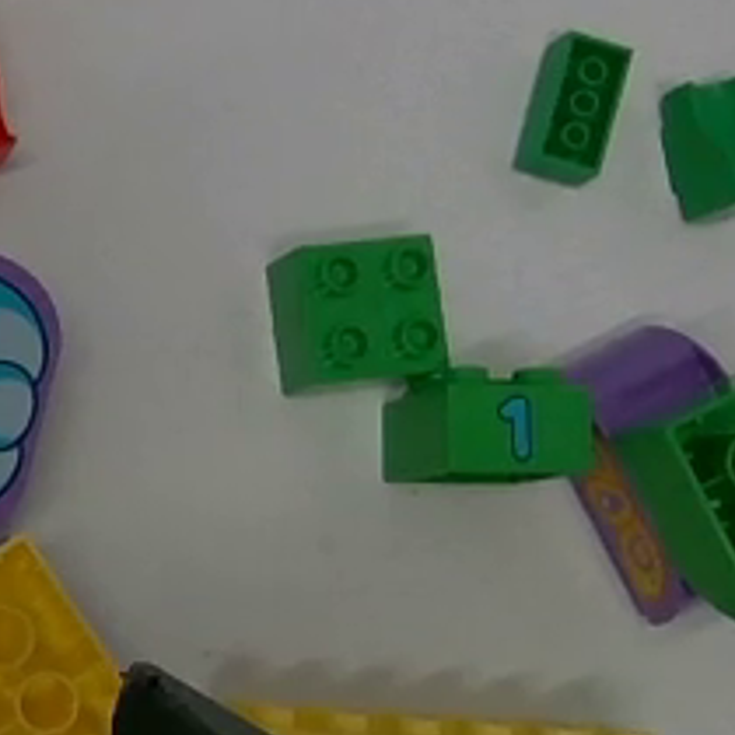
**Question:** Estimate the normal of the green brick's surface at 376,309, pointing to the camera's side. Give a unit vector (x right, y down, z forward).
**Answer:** [0.40, -0.15, -0.90]

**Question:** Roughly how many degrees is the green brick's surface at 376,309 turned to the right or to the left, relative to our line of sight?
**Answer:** 24° right

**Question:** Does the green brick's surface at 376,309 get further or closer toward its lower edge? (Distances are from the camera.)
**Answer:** closer

